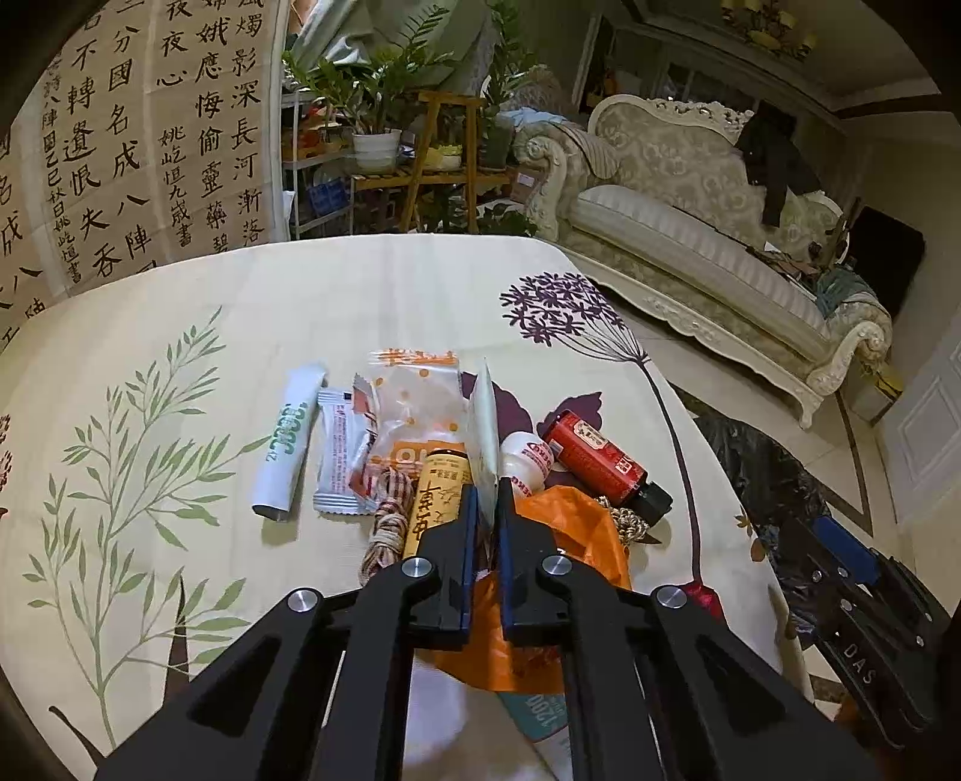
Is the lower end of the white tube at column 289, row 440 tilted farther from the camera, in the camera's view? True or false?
false
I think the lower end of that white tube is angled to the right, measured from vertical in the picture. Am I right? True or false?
false
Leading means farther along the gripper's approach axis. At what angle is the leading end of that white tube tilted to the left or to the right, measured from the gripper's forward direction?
to the left by 7 degrees
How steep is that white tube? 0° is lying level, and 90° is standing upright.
4 degrees
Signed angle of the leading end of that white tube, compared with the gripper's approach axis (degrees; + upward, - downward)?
30
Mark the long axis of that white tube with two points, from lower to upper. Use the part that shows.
column 269, row 519 and column 314, row 362
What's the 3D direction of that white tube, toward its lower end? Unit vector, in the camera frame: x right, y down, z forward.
x=0.10, y=0.68, z=-0.73
